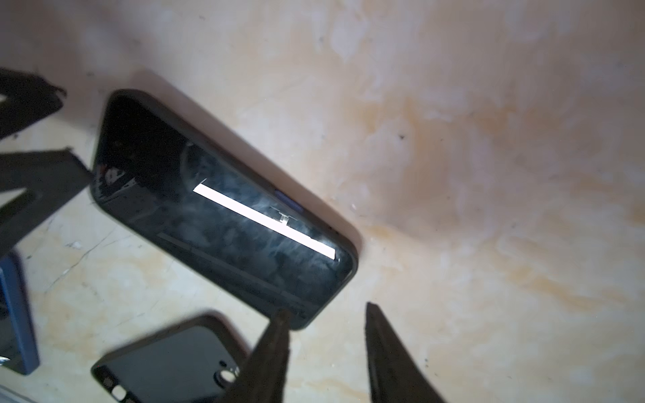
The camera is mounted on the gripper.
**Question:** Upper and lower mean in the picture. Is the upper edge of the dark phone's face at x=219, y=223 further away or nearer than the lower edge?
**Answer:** nearer

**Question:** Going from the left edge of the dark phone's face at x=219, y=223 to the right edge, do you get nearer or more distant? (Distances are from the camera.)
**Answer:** nearer

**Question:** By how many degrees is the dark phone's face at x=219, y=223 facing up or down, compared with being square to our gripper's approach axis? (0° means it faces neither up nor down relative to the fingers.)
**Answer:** up by 7°

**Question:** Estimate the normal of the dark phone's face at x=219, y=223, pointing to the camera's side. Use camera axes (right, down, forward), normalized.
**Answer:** (-0.13, 0.36, -0.92)

